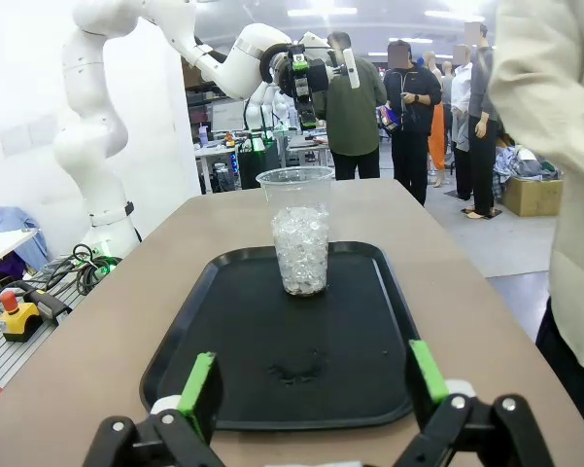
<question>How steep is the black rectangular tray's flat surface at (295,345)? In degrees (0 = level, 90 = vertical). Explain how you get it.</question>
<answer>Normal (right, down, forward): x=-0.13, y=-0.92, z=-0.37
Up: x=-0.14, y=-0.92, z=-0.36
Result: 1 degree.</answer>
